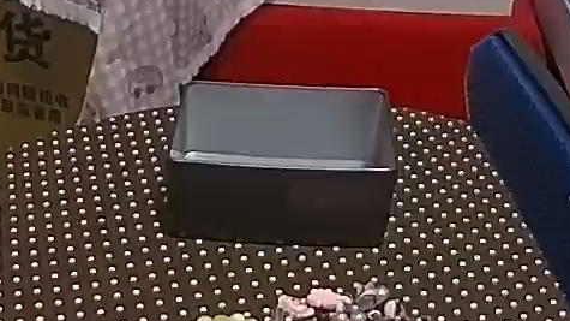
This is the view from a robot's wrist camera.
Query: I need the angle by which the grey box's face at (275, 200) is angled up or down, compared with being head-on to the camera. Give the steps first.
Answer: Normal (right, down, forward): (-0.02, 0.62, -0.79)
Result: down by 41°
